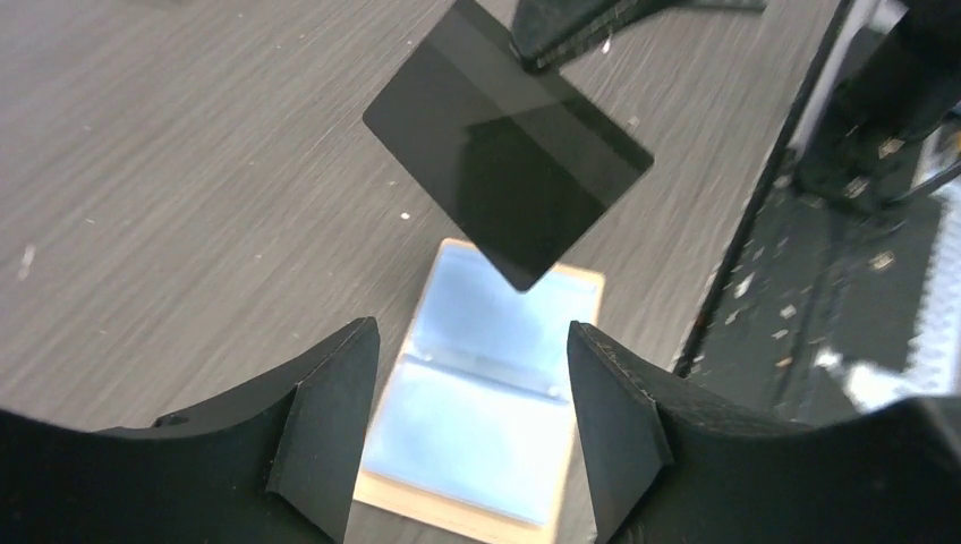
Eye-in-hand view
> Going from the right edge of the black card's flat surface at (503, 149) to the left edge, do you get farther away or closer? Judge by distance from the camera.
Farther away
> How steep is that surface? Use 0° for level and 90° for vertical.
33 deg
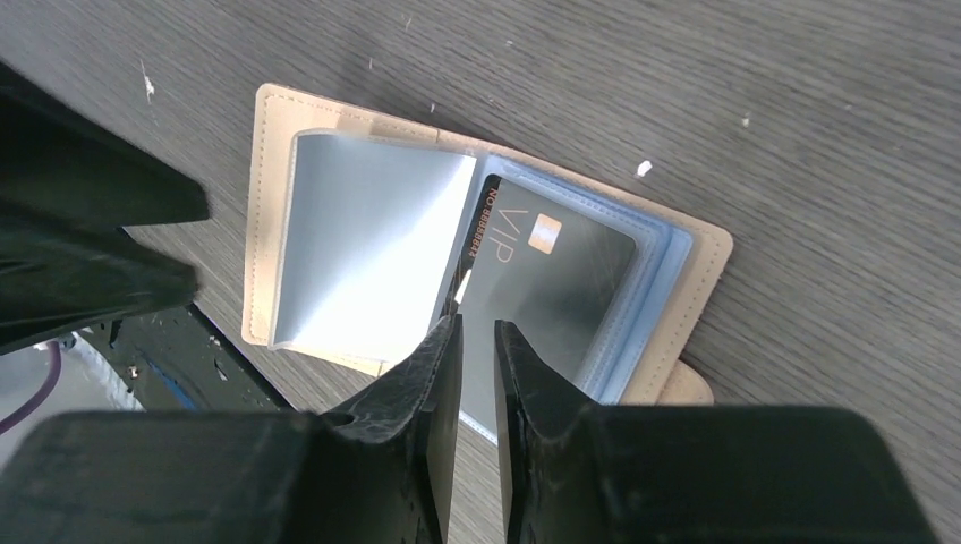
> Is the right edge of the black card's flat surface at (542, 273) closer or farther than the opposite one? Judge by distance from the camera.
Closer
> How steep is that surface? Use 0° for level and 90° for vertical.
7 deg
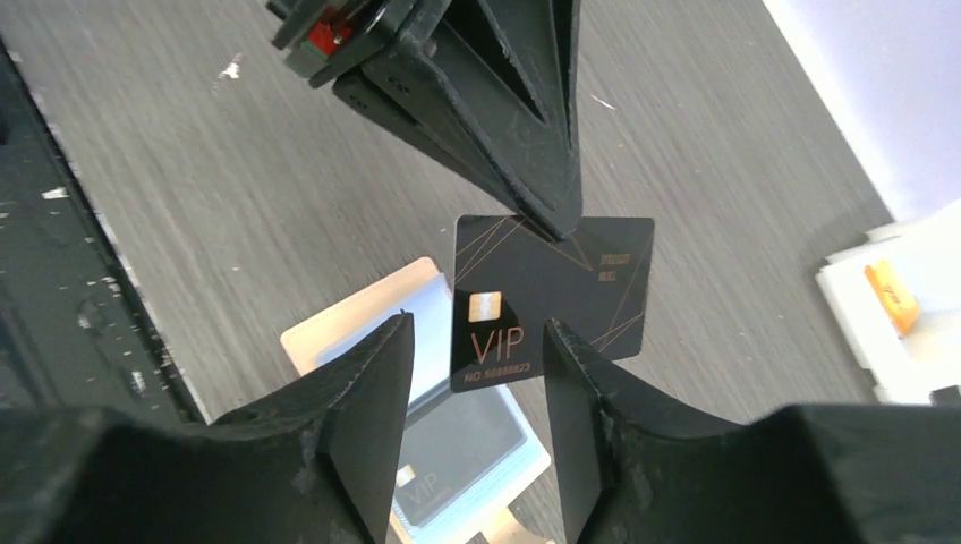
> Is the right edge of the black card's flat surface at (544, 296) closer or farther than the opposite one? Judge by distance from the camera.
Farther
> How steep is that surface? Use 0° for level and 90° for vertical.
25 deg
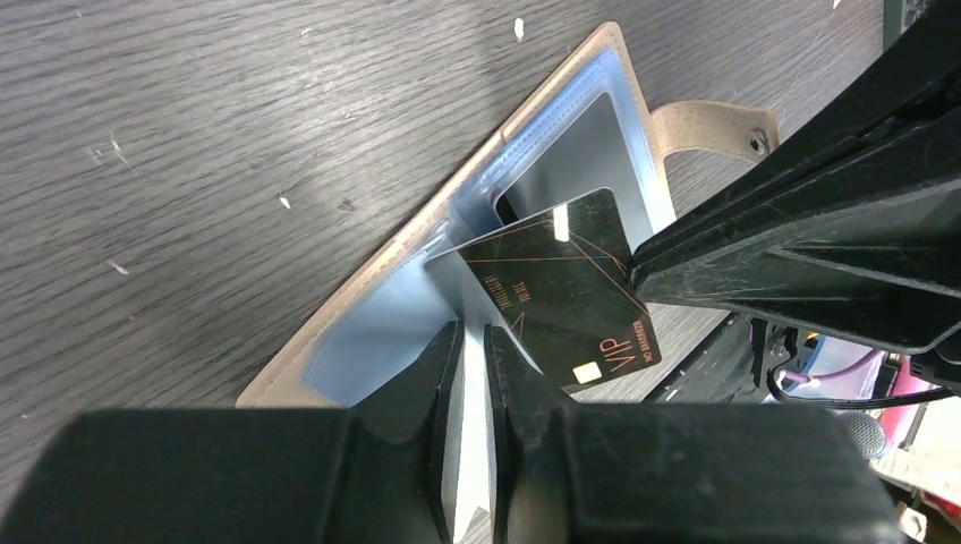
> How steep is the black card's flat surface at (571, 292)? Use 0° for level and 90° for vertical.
37 deg
